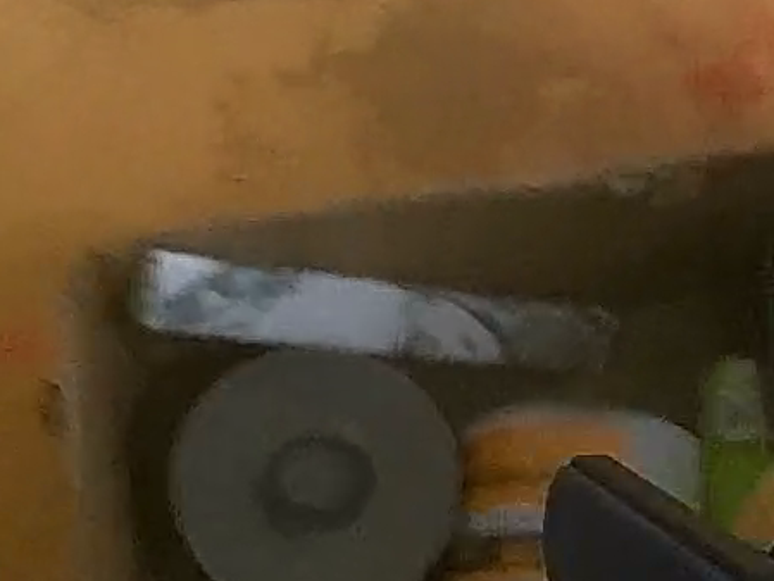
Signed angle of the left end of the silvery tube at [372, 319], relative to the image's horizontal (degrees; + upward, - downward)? 6
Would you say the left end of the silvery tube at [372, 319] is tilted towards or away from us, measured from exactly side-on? Towards
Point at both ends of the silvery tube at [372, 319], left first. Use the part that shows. [132, 291] and [611, 345]
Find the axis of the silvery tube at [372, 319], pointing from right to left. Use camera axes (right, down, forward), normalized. x=-0.83, y=-0.11, z=-0.55
